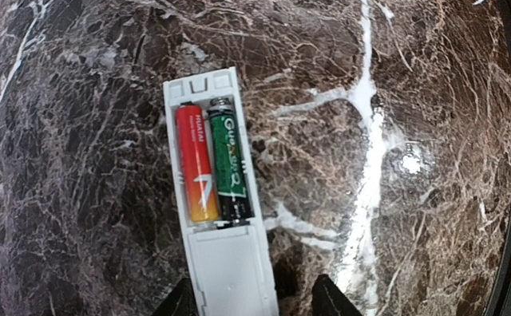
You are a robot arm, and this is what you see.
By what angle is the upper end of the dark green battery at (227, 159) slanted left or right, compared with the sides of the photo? 8° left.
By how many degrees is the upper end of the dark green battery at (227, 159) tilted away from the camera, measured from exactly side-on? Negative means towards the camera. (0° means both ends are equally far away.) 8
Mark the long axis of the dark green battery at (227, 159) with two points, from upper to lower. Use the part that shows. (219, 98) and (236, 220)
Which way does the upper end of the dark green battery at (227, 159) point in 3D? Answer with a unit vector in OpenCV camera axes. [-0.15, -0.98, 0.12]
